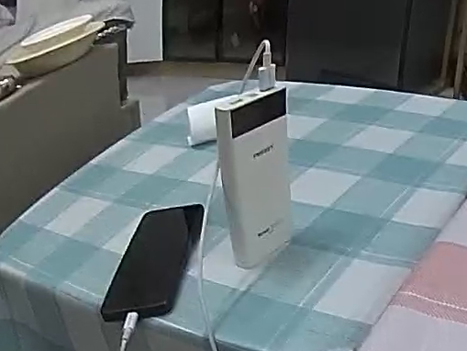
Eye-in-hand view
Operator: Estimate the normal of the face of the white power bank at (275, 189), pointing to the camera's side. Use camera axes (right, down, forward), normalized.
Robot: (0.59, 0.21, -0.77)
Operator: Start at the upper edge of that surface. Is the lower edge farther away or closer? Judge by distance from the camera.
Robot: Farther away
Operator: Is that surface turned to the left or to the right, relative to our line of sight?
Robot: To the right
